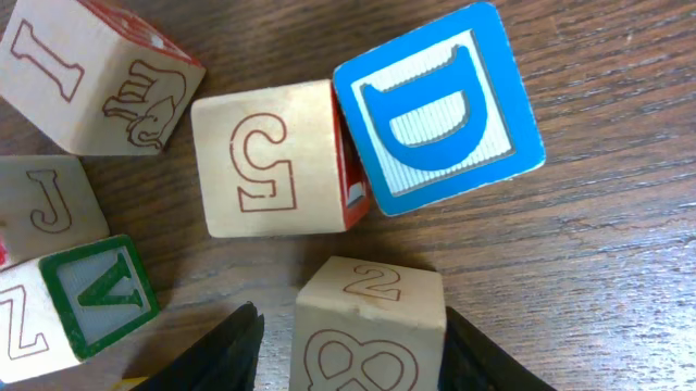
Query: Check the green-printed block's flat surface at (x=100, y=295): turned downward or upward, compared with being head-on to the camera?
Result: up
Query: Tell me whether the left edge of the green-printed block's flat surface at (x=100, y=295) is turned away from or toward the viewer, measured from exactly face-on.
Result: toward
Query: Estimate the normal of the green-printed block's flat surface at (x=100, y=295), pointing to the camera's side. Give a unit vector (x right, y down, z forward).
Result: (0.91, -0.33, -0.26)
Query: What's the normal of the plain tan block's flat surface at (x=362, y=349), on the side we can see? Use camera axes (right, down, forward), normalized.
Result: (-0.17, 0.07, -0.98)
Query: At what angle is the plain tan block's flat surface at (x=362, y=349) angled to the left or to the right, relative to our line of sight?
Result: 9 degrees left
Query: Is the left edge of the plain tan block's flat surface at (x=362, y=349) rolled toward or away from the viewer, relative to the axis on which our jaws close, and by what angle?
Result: 10 degrees away
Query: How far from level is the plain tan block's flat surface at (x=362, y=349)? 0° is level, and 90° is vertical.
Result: 4 degrees
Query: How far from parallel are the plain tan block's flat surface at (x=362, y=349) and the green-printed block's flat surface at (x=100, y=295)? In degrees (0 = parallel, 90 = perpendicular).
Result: 86 degrees
